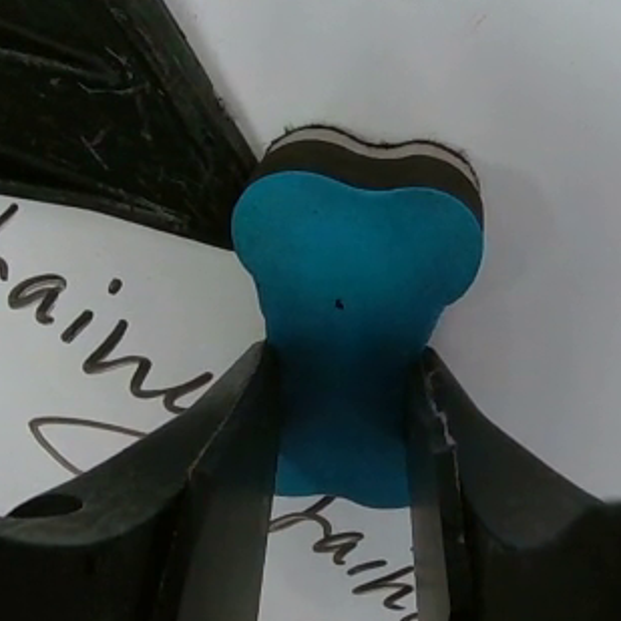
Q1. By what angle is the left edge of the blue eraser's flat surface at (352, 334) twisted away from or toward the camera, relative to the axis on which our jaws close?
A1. away by 4°

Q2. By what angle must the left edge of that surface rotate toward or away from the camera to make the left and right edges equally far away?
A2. turn it toward the camera by 7°

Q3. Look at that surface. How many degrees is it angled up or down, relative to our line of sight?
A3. down by 36°

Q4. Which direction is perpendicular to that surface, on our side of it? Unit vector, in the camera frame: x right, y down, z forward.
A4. (-0.15, 0.56, -0.81)

